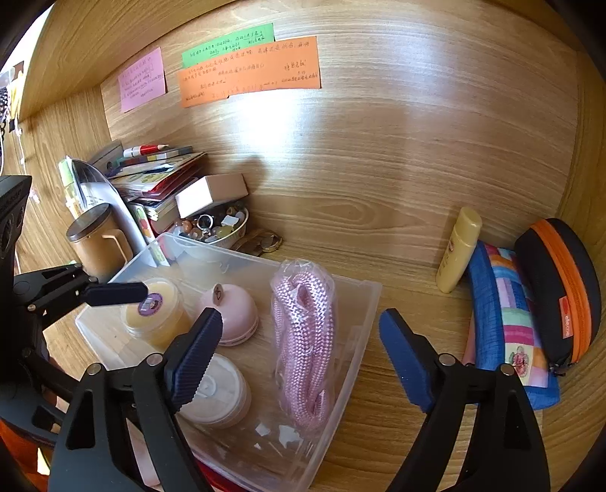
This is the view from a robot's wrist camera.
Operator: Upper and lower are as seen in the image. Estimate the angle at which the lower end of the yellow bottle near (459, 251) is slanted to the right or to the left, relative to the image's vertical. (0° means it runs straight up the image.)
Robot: left by 21°
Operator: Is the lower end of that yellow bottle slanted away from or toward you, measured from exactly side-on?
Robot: away
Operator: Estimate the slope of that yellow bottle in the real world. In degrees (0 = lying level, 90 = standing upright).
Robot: 89°
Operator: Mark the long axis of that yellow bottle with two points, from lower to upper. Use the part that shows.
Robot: (441, 291) and (473, 209)
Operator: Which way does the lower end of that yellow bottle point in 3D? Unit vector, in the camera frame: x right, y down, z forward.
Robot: x=0.07, y=0.80, z=0.60
